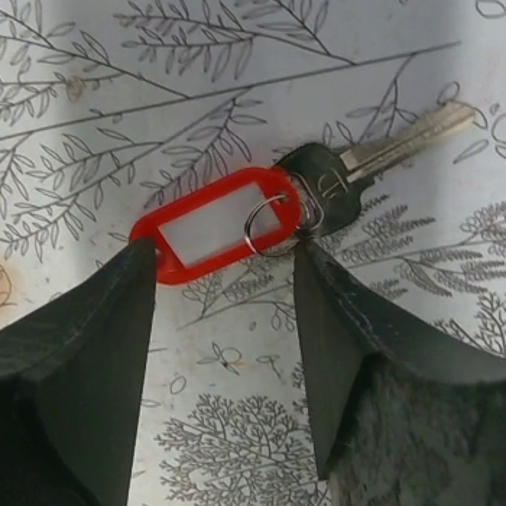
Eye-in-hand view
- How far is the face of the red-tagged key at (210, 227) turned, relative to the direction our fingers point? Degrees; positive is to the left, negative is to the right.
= 6
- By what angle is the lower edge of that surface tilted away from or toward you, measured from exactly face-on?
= away by 26 degrees
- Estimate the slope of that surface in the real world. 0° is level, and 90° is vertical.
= 1 degree
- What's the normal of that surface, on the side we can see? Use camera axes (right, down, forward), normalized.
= [-0.05, 0.48, -0.88]
